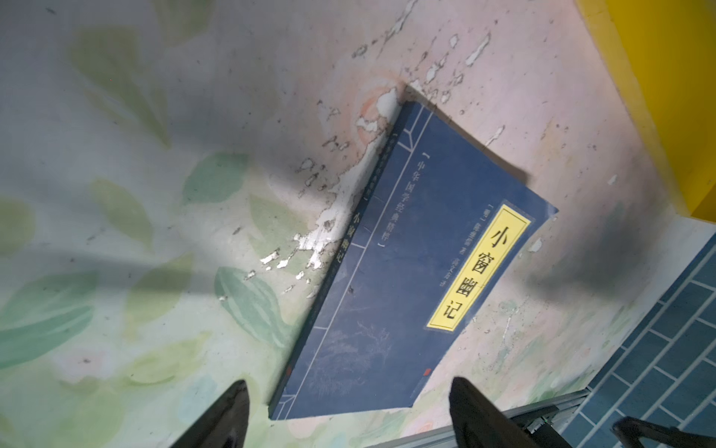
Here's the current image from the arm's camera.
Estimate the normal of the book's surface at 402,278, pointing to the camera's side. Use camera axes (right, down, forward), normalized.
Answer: (0.39, 0.36, -0.85)
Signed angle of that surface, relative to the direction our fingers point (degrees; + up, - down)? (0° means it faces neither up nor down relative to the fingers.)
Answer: 0
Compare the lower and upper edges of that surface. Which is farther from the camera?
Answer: lower
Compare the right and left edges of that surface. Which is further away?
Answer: right
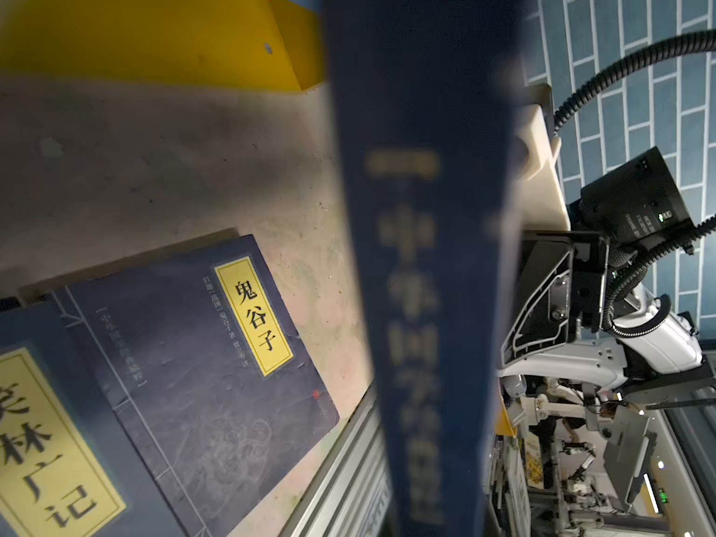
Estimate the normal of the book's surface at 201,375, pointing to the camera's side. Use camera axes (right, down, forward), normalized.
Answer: (0.76, -0.22, -0.61)
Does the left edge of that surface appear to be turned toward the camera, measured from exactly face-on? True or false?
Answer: true
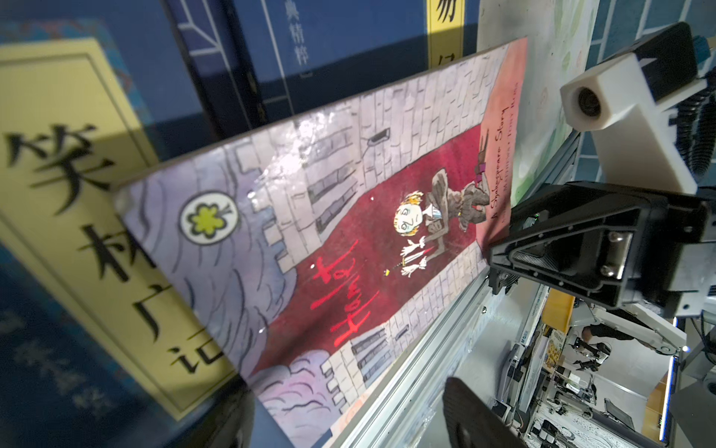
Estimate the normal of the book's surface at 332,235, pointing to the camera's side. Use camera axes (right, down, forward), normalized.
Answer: (0.65, 0.26, -0.72)
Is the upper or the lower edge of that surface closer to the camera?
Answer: upper
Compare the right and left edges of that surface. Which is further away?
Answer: right
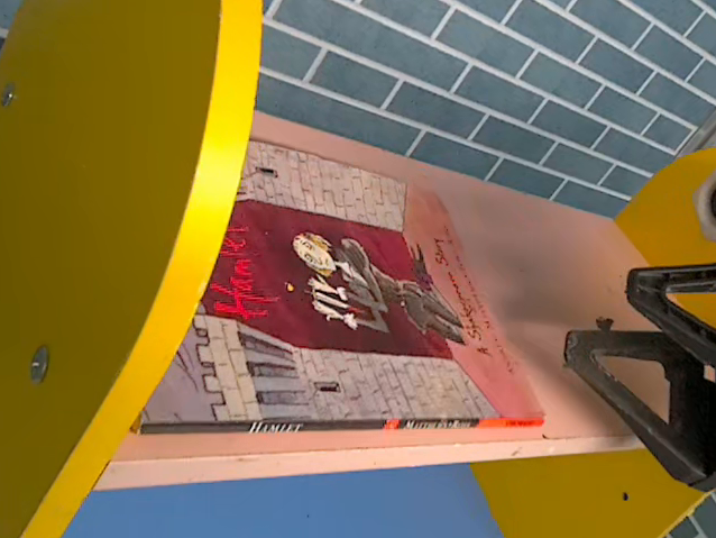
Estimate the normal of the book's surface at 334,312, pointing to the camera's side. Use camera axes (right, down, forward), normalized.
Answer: (0.51, -0.68, -0.53)
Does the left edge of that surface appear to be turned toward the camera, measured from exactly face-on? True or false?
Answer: true
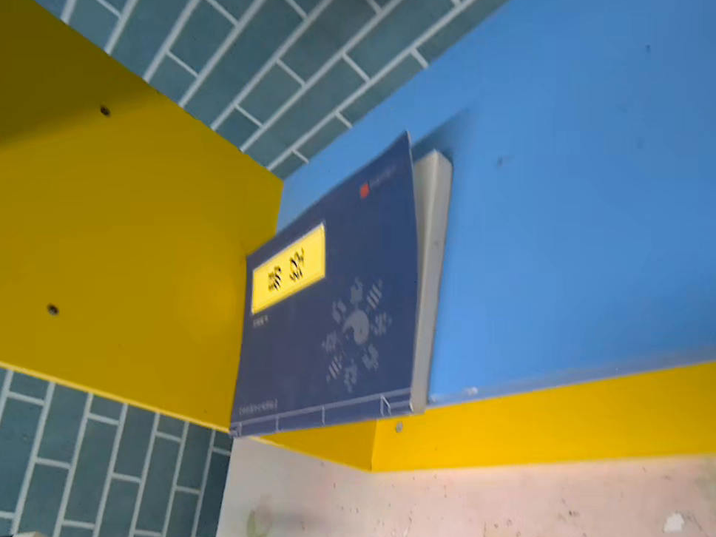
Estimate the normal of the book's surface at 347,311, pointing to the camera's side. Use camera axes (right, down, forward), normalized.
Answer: (-0.77, -0.33, -0.55)
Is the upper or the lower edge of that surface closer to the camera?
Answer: lower
